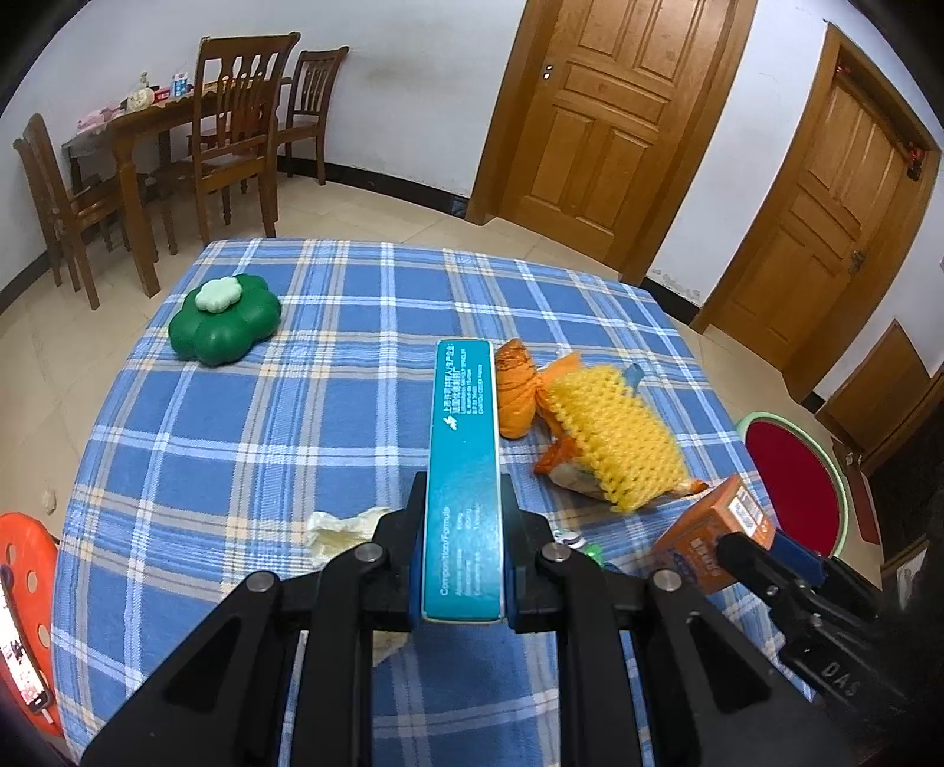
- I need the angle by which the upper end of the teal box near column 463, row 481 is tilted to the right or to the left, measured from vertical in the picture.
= 0 deg
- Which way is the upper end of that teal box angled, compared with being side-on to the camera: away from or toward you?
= Away
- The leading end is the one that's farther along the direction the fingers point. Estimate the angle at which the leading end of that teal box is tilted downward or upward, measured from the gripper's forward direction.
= Up by 38 deg
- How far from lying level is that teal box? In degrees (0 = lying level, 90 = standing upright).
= 4 deg
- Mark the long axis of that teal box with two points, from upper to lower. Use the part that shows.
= column 462, row 338 and column 464, row 622
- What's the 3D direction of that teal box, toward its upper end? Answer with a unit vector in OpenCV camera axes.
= x=-0.02, y=-0.79, z=0.61
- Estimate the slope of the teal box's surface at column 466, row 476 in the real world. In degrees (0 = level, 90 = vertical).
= 13 deg
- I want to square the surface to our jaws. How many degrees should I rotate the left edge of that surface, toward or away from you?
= Turn it toward me by 1 deg
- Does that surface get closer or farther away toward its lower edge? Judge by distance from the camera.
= Closer
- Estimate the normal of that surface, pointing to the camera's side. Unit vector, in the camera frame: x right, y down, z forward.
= x=0.01, y=-0.61, z=-0.79
